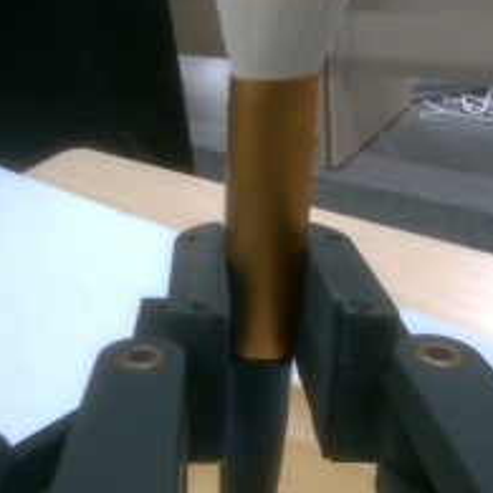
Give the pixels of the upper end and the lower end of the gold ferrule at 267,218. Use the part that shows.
275,75 and 258,358
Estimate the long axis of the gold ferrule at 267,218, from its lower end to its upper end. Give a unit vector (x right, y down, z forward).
(0.05, -0.95, -0.30)
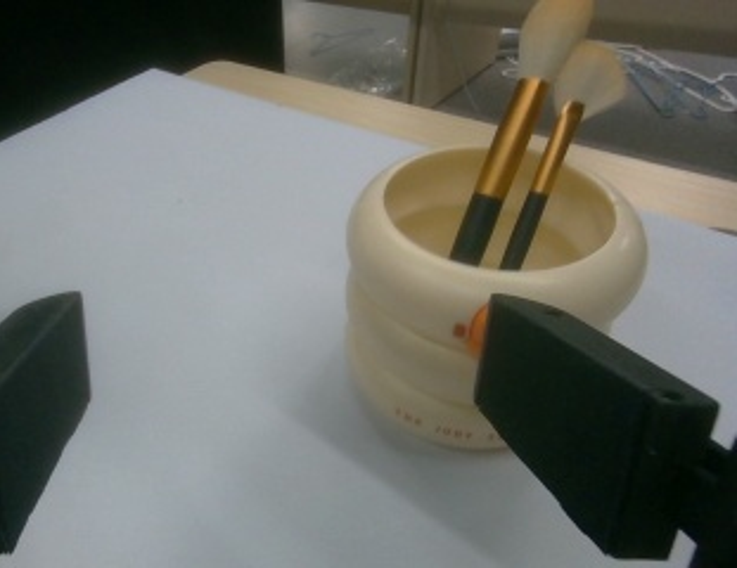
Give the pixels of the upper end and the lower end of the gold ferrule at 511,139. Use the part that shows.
536,78 and 488,196
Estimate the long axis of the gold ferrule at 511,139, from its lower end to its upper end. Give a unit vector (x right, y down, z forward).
(0.34, -0.93, -0.16)
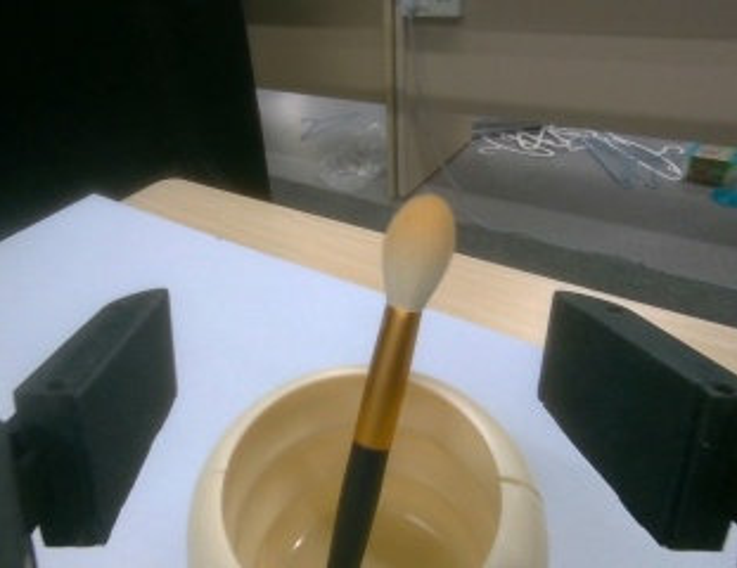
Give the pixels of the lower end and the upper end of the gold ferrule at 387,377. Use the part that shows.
369,448 and 405,309
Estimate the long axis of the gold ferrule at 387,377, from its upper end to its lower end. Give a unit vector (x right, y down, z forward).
(-0.24, 0.96, 0.12)
